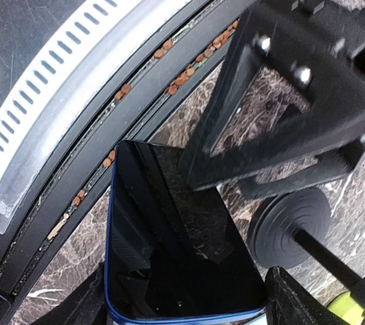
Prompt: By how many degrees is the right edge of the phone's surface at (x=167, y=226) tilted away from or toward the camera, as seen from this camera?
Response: away from the camera by 5 degrees

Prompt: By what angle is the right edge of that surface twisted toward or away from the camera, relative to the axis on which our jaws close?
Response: away from the camera by 8 degrees

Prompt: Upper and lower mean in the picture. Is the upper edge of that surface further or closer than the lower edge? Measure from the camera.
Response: further

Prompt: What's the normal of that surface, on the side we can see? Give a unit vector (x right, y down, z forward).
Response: x=0.11, y=-0.85, z=-0.51

